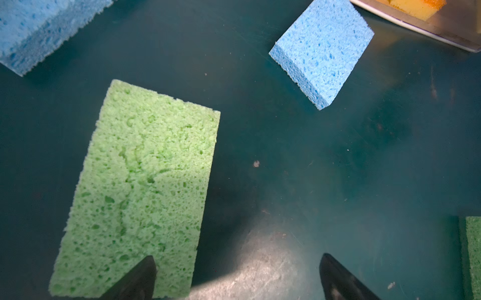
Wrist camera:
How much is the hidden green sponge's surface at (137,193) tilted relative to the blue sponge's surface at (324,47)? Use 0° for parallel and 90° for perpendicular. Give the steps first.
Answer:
Normal (right, down, forward): x=0.31, y=-0.20, z=-0.93
Other normal: x=0.31, y=-0.18, z=-0.93
Result: 1°
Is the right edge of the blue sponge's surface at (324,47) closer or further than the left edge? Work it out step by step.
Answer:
Normal (right, down, forward): x=0.31, y=-0.18, z=-0.93
Result: further
